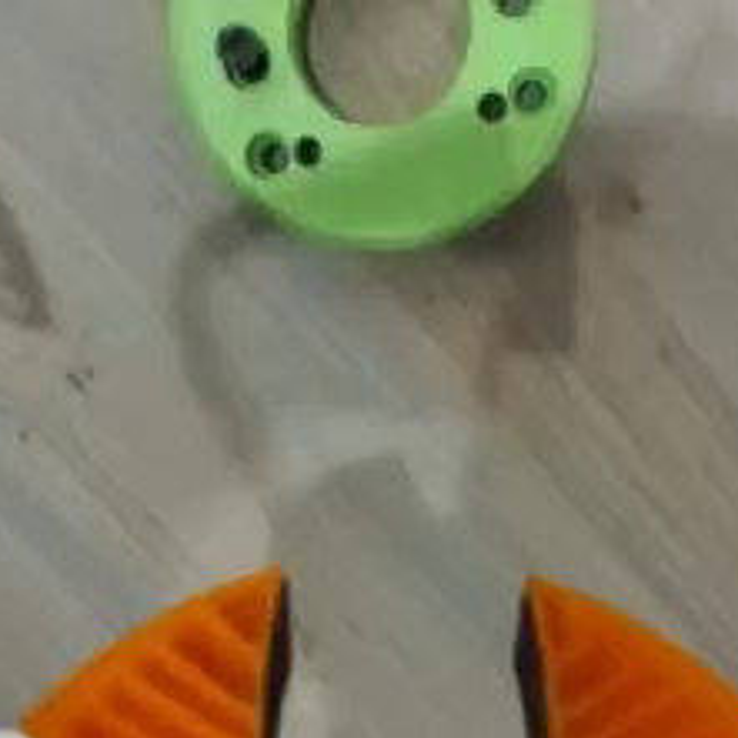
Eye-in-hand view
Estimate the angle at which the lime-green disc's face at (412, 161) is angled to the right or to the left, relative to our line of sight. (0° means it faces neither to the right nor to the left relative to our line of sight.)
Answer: 3° left
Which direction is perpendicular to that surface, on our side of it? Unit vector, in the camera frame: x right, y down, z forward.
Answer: (-0.08, 0.18, -0.98)
